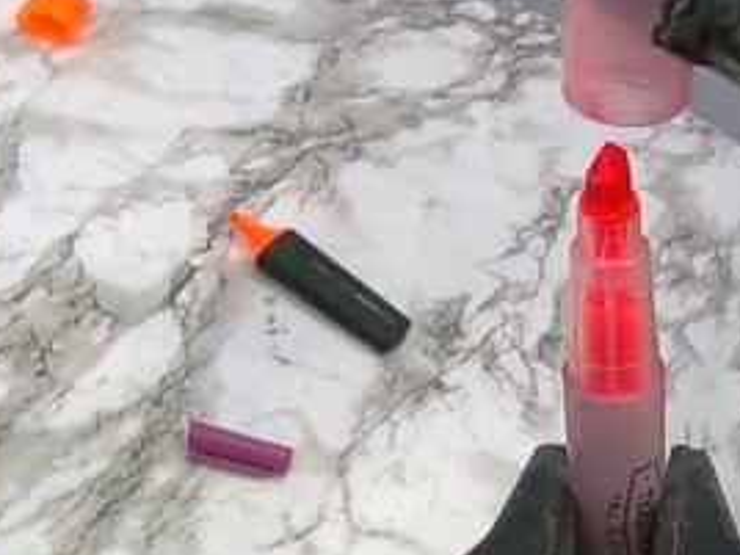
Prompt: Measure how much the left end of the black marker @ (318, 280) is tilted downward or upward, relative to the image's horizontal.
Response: 36 degrees up.

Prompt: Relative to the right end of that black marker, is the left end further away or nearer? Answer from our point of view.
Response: Further away.

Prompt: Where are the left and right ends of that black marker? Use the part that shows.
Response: (231, 216) and (401, 342)

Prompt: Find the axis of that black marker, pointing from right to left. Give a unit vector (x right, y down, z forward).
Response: (-0.77, -0.58, 0.25)

